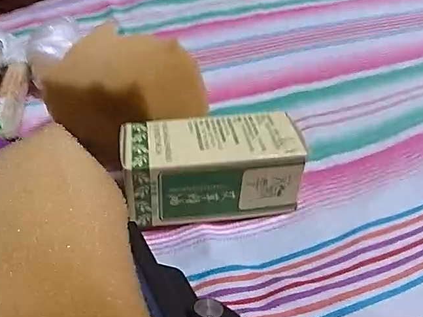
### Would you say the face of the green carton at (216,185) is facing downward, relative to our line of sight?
yes

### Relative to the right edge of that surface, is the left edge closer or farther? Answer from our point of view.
closer

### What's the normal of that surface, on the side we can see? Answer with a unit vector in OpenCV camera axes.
(0.15, 0.59, -0.79)

